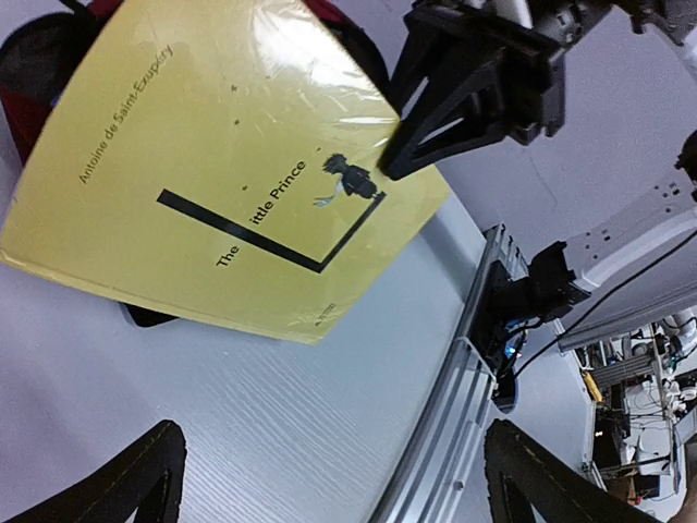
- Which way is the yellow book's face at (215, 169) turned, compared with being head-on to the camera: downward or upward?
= Downward.
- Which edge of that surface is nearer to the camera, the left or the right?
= The left edge.
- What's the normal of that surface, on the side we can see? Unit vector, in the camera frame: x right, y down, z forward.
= [0.51, 0.60, -0.62]
